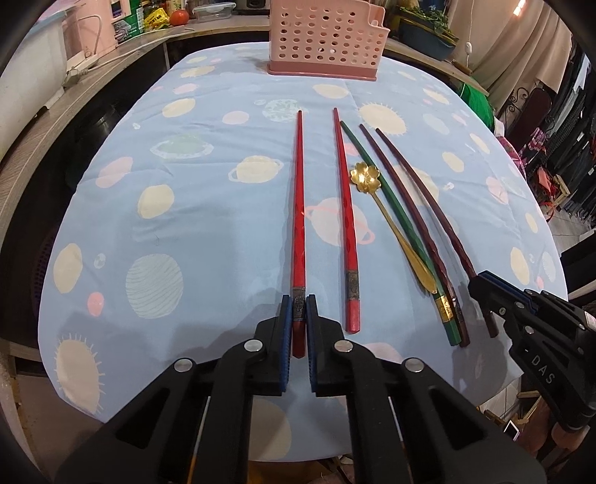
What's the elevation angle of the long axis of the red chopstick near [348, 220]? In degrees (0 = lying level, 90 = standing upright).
1°
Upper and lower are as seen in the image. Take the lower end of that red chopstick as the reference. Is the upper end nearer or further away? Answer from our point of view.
Further away
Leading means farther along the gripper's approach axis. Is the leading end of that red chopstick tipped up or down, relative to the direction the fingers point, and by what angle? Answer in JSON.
{"direction": "up", "degrees": 47}
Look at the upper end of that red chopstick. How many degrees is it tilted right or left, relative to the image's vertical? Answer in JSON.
{"direction": "left", "degrees": 5}
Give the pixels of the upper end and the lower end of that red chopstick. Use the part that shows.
[334, 108] and [353, 333]
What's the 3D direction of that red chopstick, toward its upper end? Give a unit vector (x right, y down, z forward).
(0.04, -0.88, 0.46)
